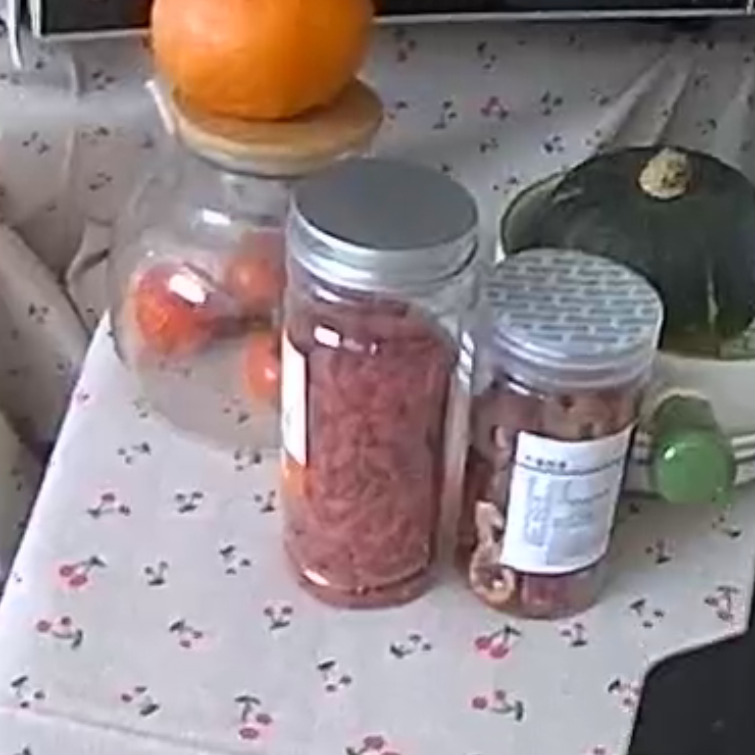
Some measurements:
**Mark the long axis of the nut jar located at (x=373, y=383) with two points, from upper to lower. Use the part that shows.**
(x=390, y=160) and (x=365, y=606)

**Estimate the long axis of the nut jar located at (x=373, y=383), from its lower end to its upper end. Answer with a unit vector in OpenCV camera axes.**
[0.06, -0.83, -0.55]

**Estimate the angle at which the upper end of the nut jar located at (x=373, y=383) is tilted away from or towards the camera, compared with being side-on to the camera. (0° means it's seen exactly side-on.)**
towards the camera by 35°

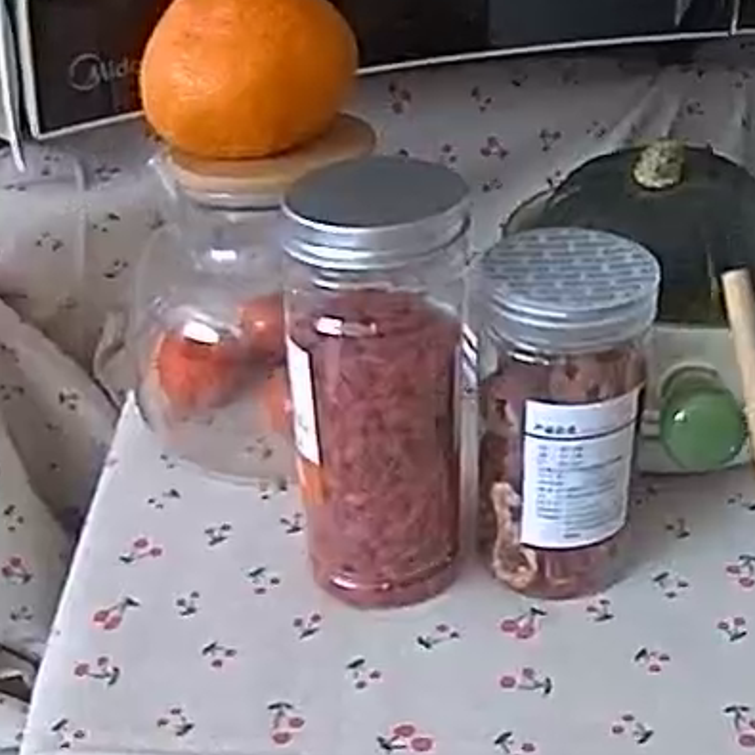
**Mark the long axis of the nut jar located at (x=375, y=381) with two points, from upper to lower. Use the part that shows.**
(x=372, y=157) and (x=388, y=606)

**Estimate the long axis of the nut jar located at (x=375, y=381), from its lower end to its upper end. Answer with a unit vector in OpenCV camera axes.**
[-0.04, -0.87, -0.49]

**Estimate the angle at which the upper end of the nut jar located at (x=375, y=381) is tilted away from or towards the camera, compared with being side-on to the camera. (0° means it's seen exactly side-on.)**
towards the camera by 31°

